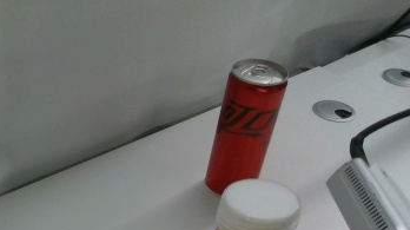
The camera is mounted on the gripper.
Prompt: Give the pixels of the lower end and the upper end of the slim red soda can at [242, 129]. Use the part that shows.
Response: [225, 194] and [261, 59]

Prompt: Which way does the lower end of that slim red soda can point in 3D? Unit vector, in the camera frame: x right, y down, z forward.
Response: [-0.16, 0.89, 0.42]

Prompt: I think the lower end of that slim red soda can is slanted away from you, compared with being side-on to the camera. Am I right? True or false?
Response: True.

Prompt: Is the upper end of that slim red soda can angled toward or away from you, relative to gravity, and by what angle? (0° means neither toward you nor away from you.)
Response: 11 degrees away from me.

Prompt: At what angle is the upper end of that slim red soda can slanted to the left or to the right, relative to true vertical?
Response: 1 degree to the right.

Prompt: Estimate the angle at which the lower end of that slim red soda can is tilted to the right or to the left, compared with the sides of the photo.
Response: 15 degrees to the left.

